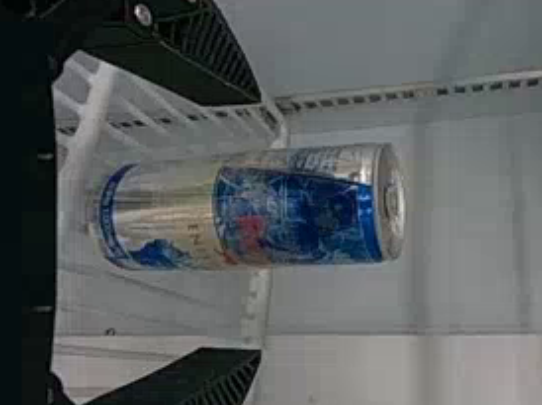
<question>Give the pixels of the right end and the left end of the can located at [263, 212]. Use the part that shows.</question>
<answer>[403, 203] and [89, 222]</answer>
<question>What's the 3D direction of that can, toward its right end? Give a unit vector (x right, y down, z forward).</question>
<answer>x=0.87, y=-0.07, z=-0.48</answer>
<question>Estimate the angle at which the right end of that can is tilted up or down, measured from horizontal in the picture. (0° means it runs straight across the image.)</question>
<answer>3° up.</answer>
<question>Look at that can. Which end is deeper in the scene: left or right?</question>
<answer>Left.</answer>
